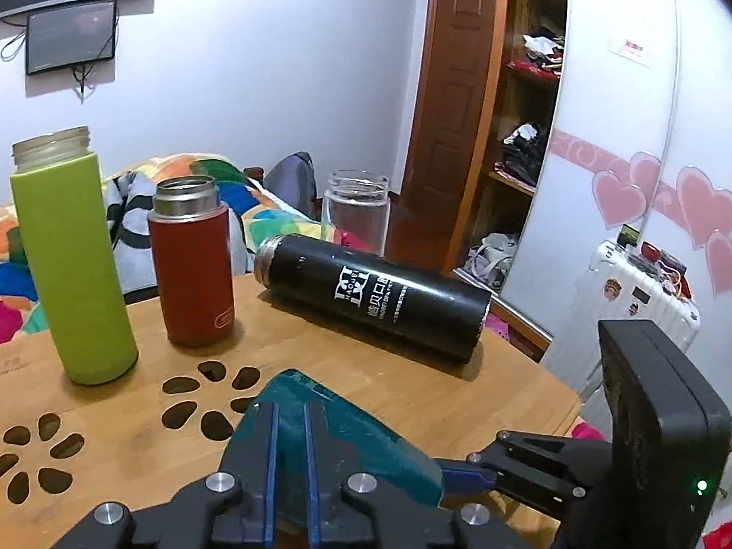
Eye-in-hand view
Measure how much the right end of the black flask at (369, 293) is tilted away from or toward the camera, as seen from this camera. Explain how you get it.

Ends: right (482, 331); left (255, 258)
Axis, left to right (right, down, forward): (0.92, 0.27, -0.27)
Result: Toward by 16°.

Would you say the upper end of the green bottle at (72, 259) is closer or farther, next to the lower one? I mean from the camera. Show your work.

Ends: upper (57, 131); lower (105, 384)
Axis, lower to upper (right, down, forward): (0.16, -0.90, -0.40)
Result: Closer.

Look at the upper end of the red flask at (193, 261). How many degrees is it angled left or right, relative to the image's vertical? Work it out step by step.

Ends: upper (188, 175); lower (201, 347)
Result: Left by 4°.

